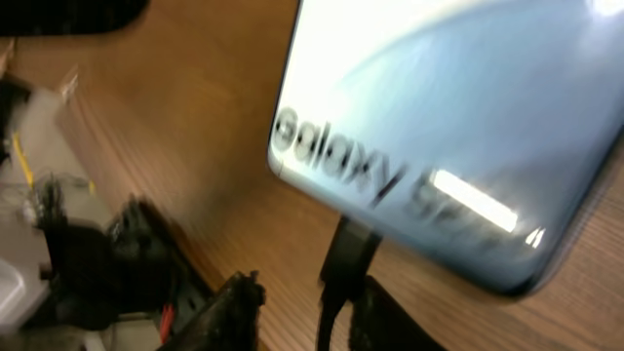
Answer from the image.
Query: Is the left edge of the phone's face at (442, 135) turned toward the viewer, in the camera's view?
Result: no
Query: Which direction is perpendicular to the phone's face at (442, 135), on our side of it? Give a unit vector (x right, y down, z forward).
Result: x=-0.53, y=0.09, z=-0.85
